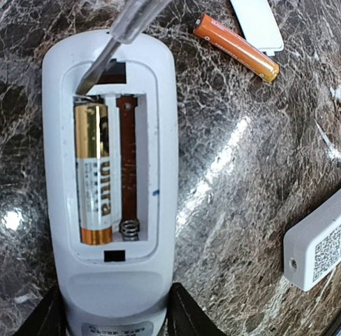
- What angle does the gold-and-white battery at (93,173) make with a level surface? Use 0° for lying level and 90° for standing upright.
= 2°
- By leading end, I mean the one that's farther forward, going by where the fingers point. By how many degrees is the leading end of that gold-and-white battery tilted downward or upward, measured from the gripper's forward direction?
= Up by 75°
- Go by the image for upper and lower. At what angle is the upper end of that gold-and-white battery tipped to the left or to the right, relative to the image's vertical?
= Left by 3°
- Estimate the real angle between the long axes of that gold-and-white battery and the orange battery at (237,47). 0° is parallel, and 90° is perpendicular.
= 64°
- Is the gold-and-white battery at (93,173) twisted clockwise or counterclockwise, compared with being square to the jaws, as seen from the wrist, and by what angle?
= CCW by 1°
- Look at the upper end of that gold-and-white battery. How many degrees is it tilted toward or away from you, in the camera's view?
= Toward by 10°
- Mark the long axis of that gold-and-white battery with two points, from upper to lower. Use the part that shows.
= (90,102) and (96,244)
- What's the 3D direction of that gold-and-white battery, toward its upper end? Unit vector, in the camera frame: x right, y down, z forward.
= [0.00, -0.99, -0.15]
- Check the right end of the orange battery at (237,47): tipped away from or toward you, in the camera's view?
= Away
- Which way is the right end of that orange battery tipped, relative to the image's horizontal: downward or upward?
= Down
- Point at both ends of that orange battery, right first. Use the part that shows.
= (275,77) and (197,21)
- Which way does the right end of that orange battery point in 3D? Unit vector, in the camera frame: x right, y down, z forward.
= [0.84, 0.39, 0.37]
